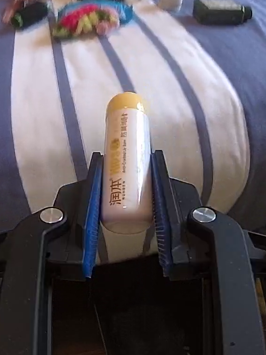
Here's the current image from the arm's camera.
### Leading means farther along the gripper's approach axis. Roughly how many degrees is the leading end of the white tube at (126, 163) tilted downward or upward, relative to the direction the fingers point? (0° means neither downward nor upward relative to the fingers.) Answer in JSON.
{"direction": "up", "degrees": 24}

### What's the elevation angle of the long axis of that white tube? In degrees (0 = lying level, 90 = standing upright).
0 degrees

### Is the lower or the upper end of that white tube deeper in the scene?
upper

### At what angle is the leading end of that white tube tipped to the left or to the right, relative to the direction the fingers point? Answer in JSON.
{"direction": "none", "degrees": 0}

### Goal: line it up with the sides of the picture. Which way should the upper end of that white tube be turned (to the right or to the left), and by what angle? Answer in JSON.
{"turn": "none", "degrees": 0}

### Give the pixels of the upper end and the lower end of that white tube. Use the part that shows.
(126, 92) and (126, 234)

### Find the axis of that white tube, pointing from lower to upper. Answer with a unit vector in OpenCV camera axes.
[-0.01, -0.83, 0.55]

